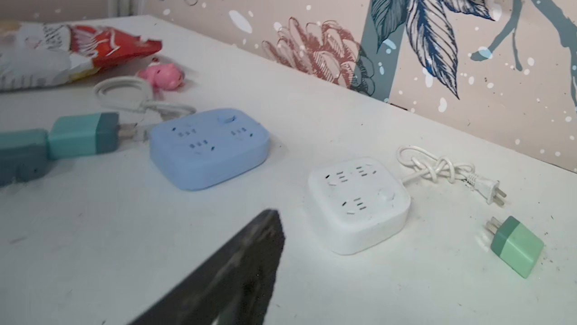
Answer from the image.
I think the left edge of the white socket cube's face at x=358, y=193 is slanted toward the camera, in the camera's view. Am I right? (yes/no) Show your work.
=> Normal (right, down, forward): x=0.08, y=-0.80, z=-0.60
Result: Yes.
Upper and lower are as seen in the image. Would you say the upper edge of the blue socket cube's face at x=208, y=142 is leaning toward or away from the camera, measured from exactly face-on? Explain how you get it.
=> Normal (right, down, forward): x=0.07, y=-0.80, z=-0.59
Result: Away from the camera.
